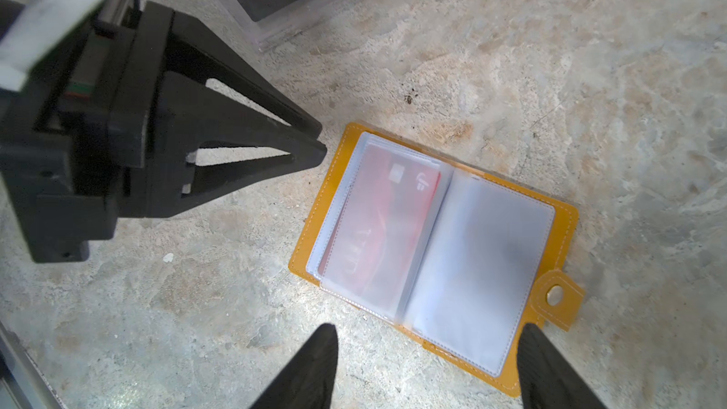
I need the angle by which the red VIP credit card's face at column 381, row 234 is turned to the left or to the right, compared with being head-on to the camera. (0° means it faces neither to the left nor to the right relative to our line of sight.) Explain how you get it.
Normal (right, down, forward): [-0.37, -0.12, -0.92]
Result: 18 degrees to the left
